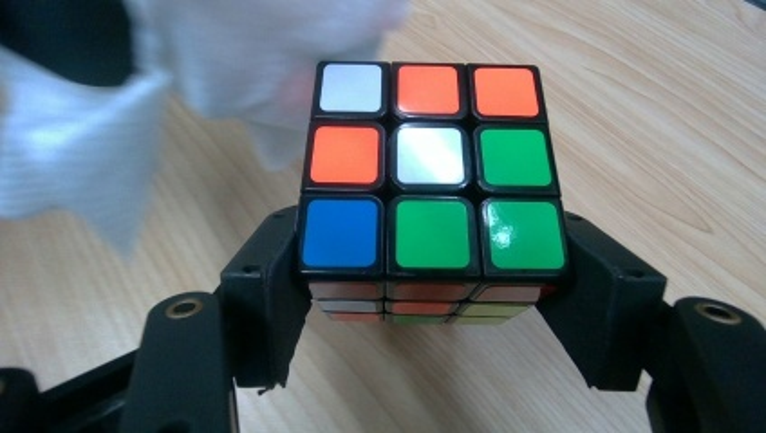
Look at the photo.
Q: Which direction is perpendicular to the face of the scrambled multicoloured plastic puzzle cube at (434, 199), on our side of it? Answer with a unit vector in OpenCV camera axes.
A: x=-0.01, y=-0.43, z=-0.90
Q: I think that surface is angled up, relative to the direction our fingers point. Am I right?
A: Yes.
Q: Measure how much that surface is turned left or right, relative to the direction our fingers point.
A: Left by 2°.
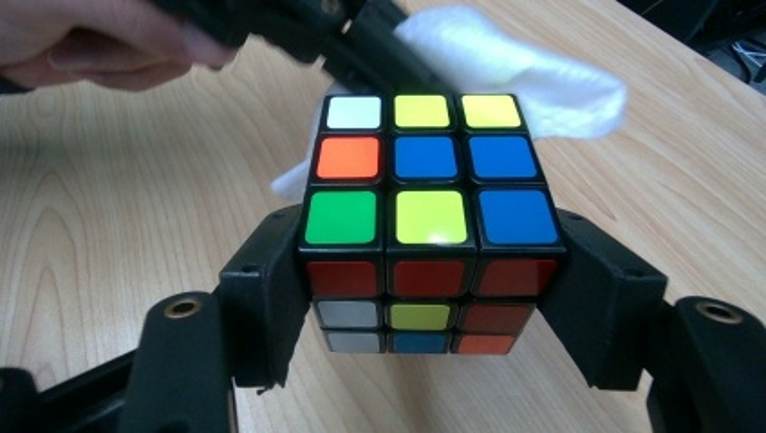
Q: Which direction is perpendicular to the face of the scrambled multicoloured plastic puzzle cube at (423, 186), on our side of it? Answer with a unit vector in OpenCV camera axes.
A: x=-0.03, y=-0.63, z=-0.77
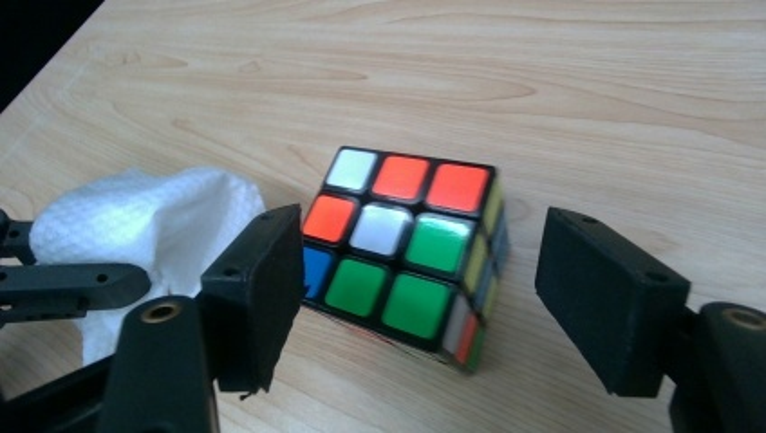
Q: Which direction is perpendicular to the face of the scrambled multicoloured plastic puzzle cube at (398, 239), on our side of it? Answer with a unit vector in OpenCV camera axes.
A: x=-0.32, y=-0.40, z=-0.86
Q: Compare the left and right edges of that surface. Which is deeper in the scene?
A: Left.
